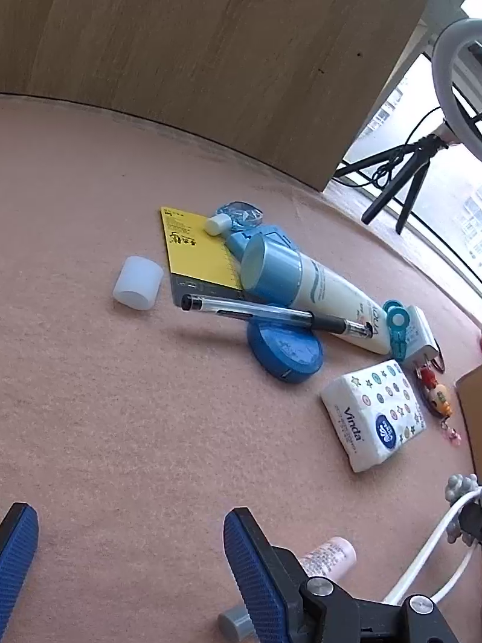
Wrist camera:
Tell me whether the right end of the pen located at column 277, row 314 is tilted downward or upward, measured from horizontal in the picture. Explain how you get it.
Ends: right column 372, row 333; left column 180, row 302
Result: Down
